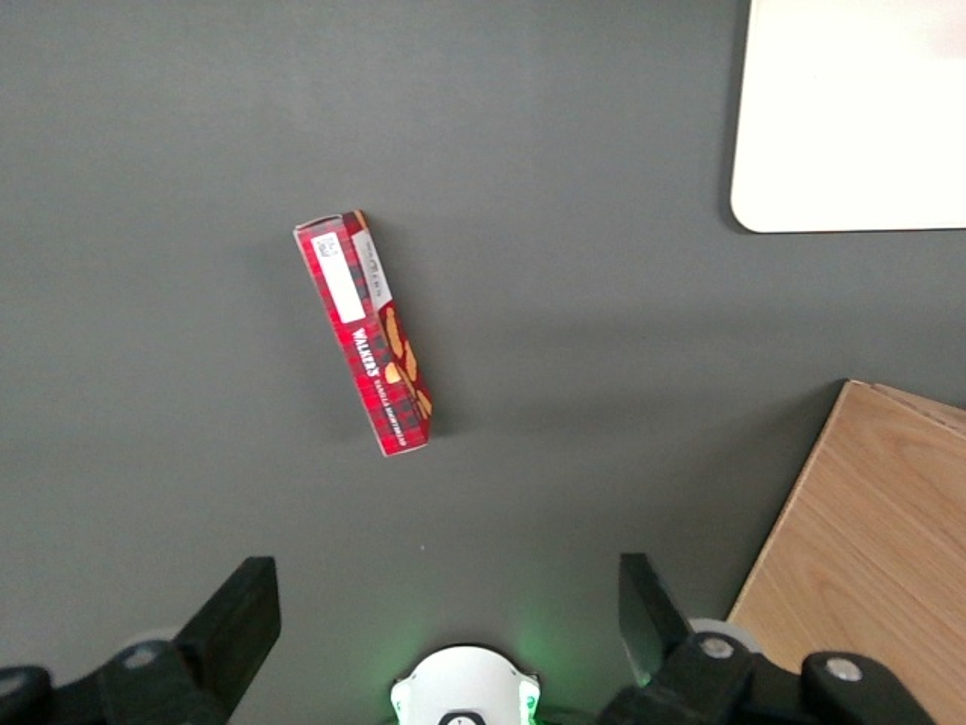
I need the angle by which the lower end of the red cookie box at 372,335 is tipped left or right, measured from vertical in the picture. 20 degrees right
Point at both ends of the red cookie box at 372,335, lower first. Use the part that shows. 414,449 and 328,216
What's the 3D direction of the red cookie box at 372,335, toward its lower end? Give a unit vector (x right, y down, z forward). (0.31, 0.94, 0.16)
